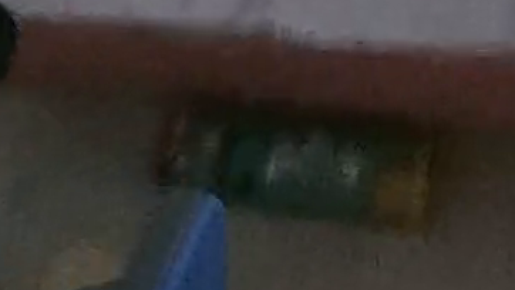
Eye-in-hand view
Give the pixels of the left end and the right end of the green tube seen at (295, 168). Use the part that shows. (160, 144) and (431, 190)
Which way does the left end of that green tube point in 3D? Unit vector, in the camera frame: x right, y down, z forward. (-0.87, -0.14, 0.47)
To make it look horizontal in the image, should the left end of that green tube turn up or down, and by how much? Turn it down by 10 degrees.
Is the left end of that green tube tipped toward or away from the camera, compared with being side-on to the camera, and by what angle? Away from the camera by 26 degrees.
